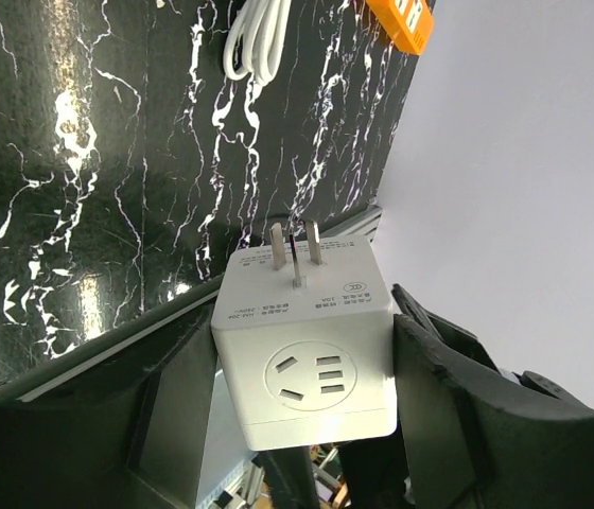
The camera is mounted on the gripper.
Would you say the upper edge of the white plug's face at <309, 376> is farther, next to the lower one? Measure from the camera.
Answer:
Nope
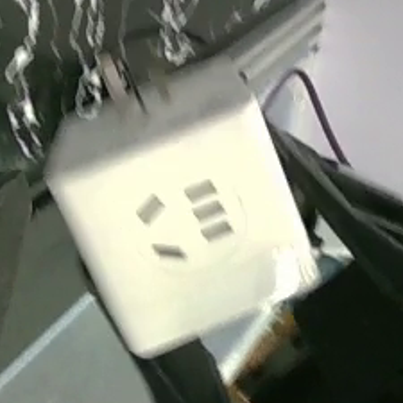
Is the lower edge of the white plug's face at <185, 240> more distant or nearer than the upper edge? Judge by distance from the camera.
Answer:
More distant
